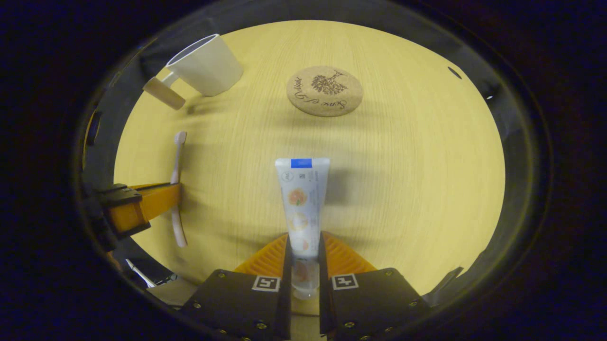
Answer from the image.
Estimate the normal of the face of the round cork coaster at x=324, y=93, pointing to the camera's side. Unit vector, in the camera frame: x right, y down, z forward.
[-0.05, -0.10, -0.99]
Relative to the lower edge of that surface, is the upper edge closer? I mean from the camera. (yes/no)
No
